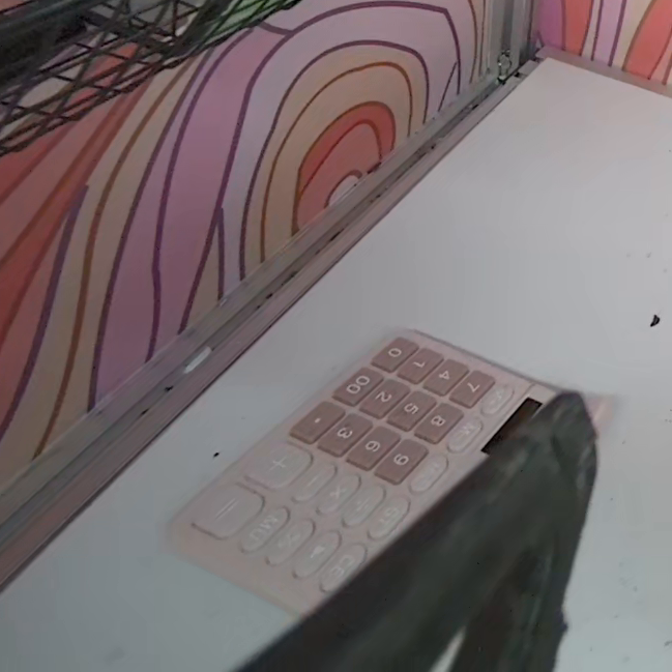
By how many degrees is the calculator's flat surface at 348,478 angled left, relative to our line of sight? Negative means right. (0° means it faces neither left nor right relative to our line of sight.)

14

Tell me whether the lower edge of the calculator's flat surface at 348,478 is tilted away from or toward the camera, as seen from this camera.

toward the camera

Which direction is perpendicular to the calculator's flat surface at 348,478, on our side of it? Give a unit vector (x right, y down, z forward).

(-0.19, -0.69, -0.70)

